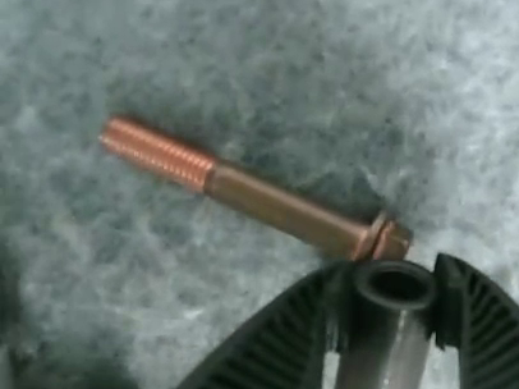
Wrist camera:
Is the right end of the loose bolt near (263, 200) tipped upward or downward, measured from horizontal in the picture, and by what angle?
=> 24 deg down
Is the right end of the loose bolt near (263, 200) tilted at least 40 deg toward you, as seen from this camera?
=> Nope
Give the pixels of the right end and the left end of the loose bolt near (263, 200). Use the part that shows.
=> (403, 261) and (103, 130)
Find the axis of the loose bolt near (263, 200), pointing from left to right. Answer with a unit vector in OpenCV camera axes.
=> (0.87, 0.40, -0.28)
